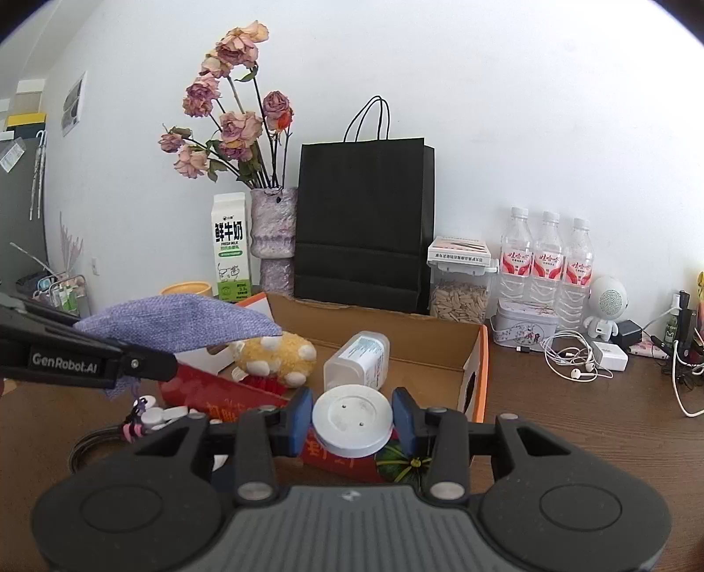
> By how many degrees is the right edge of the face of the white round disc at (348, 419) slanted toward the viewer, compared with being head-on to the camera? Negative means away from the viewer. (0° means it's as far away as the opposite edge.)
1
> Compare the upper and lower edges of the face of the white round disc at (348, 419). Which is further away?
The upper edge.
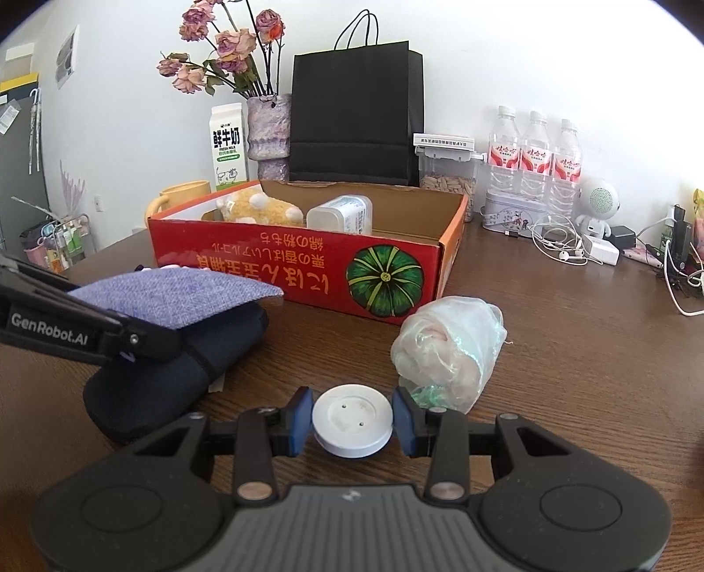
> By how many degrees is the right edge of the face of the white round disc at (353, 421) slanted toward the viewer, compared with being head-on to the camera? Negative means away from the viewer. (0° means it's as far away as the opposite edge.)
-1
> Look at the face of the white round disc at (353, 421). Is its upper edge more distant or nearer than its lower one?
More distant.
